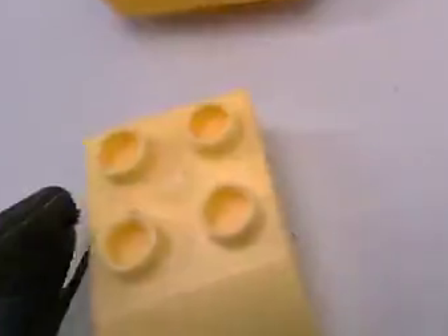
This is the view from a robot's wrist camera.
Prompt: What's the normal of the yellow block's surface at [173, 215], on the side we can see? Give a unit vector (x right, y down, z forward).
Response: [-0.22, -0.40, -0.89]

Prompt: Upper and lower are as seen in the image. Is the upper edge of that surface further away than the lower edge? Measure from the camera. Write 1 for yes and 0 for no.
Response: 1

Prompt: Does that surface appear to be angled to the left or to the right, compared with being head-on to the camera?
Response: Left.

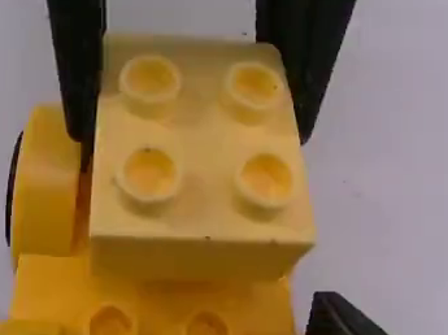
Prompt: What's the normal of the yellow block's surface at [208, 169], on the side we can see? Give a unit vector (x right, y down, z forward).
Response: [0.23, -0.48, -0.85]

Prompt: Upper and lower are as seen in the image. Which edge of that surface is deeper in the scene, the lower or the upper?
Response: Upper.

